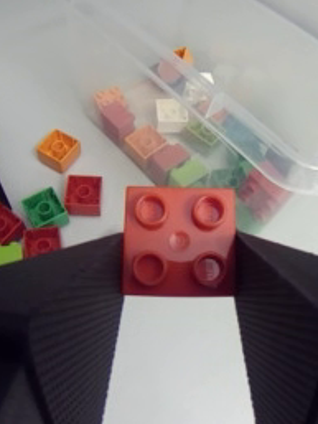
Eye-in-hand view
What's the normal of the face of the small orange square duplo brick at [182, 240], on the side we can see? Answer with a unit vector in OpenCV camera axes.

(-0.07, -0.09, -0.99)

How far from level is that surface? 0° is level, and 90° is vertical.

26 degrees

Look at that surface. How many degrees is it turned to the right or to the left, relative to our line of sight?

1 degree left

